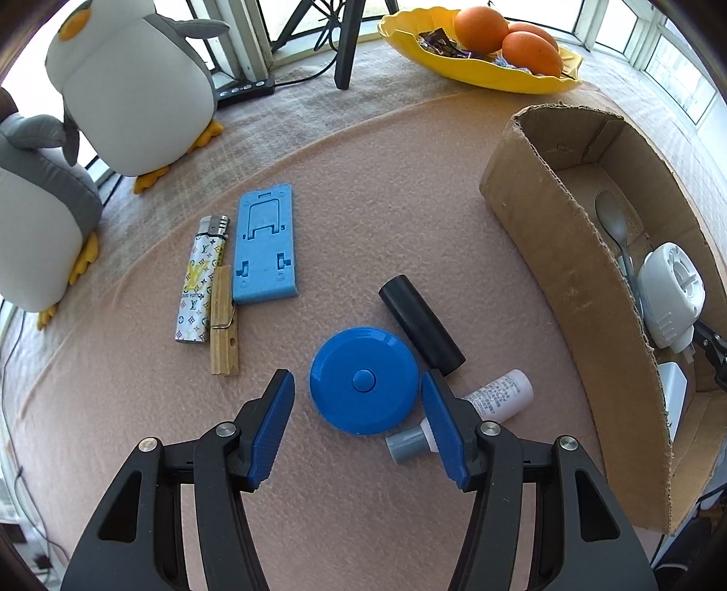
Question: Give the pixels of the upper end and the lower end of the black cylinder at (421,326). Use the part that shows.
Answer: (388,280) and (452,372)

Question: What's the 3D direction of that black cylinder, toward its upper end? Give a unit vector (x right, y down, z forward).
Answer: (-0.54, -0.79, 0.28)

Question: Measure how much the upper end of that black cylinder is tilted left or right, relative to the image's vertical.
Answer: 35 degrees left

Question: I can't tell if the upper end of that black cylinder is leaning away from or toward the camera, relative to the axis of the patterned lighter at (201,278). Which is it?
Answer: toward

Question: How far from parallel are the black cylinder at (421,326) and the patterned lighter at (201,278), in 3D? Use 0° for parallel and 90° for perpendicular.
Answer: 34 degrees

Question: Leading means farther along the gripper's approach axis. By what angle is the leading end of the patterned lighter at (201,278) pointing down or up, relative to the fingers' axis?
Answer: 57 degrees up

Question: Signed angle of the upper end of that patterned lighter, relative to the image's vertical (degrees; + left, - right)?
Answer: -12

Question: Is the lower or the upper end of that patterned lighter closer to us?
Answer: lower

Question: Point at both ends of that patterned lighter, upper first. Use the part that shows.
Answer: (218,214) and (189,344)

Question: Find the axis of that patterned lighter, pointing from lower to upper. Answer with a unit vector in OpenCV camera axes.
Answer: (0.03, -0.94, 0.33)

